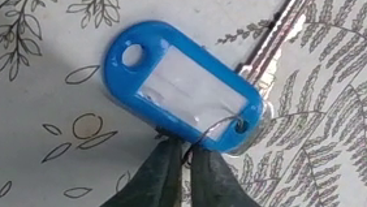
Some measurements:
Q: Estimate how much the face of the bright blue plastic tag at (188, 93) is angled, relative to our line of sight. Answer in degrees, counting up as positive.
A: -28
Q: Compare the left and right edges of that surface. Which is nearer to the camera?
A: the left edge
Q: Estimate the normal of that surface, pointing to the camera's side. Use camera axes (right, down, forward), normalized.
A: x=0.40, y=0.44, z=-0.80
